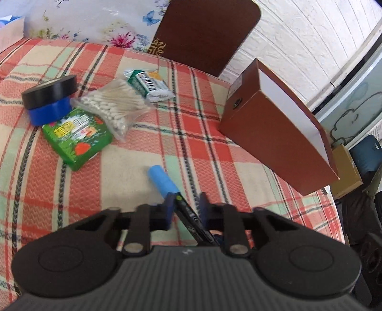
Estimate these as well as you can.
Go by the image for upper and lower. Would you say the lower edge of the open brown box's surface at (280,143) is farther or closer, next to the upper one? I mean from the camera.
Farther
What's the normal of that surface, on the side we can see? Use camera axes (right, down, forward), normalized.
(-0.32, 0.73, -0.61)
